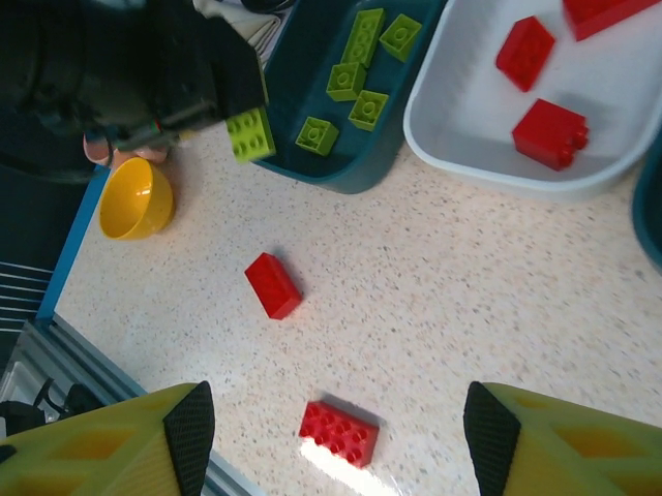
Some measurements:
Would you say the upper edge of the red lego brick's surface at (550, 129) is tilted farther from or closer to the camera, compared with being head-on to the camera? farther from the camera
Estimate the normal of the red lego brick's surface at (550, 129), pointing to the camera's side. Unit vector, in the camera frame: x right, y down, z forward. (-0.51, -0.22, -0.83)
